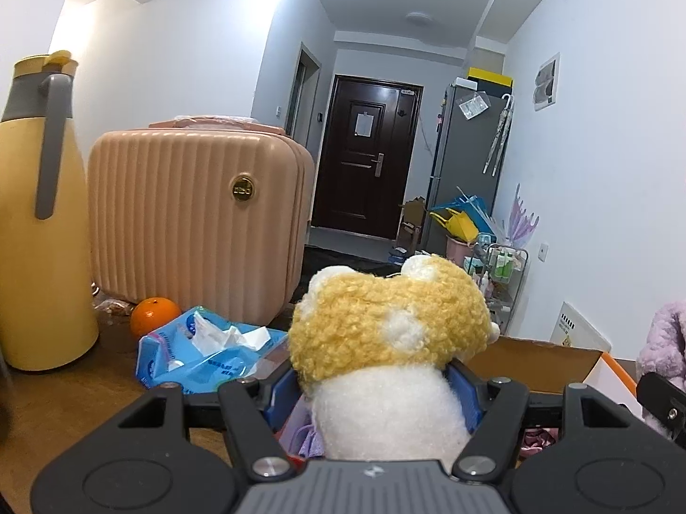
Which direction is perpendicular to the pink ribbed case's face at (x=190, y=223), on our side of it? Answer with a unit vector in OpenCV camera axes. x=-0.12, y=0.25, z=-0.96
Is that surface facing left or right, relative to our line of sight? left
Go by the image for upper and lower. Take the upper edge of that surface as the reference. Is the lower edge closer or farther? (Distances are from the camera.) farther
